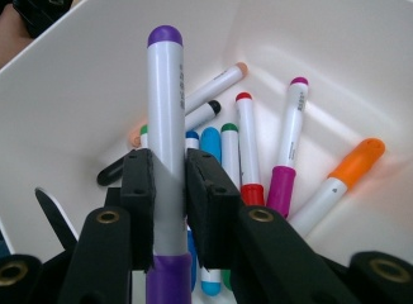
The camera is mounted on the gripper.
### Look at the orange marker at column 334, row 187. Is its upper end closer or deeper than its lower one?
Deeper.

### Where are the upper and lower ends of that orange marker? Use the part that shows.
column 379, row 140 and column 294, row 230

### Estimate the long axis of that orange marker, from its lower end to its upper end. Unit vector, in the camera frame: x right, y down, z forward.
[0.67, -0.72, 0.17]

